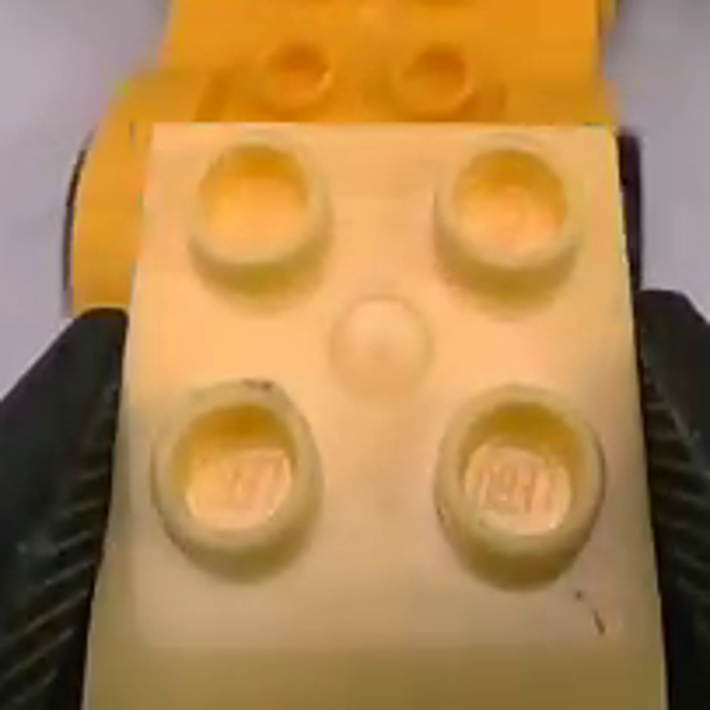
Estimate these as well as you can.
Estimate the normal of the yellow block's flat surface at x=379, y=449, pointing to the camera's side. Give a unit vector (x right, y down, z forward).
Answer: [-0.05, -0.30, -0.95]
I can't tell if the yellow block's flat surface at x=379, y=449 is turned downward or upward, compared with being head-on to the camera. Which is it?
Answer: up
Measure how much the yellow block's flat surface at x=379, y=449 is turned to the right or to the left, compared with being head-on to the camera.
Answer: 2° left
